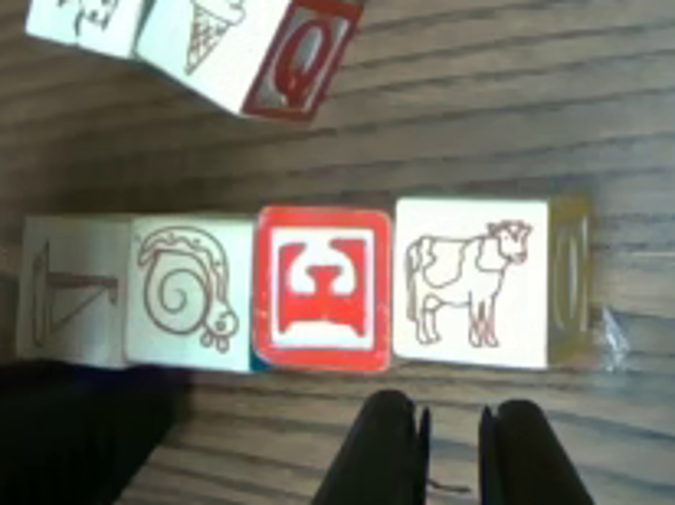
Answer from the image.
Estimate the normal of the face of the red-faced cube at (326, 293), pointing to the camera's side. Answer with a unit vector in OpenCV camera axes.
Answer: (-0.47, 0.05, -0.88)
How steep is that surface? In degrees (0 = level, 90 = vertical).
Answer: 0°
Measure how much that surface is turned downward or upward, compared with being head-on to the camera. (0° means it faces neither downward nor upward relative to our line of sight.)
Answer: 5° downward
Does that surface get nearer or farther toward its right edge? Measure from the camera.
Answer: nearer
